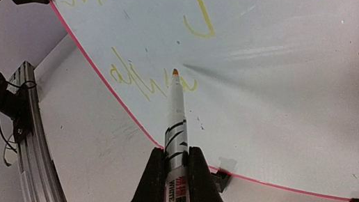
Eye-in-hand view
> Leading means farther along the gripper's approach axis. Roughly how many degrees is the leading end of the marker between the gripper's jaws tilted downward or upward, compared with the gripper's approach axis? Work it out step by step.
Ends: upper x=176, y=69; lower x=176, y=201
Axis, lower to upper (right, down, forward): (-0.01, -0.66, 0.75)
Fingers: (-0.01, -0.67, 0.74)
Result: 0°
